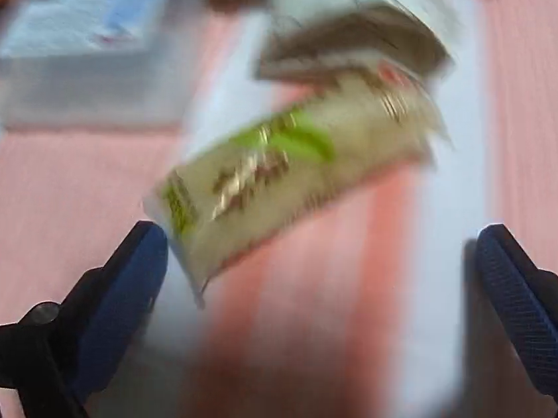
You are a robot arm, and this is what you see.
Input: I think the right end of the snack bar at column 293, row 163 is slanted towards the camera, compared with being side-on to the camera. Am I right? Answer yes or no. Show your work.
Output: Ends: right column 424, row 86; left column 162, row 238
Axis, left to right (right, down, forward): x=0.86, y=-0.51, z=0.08
Result: No.
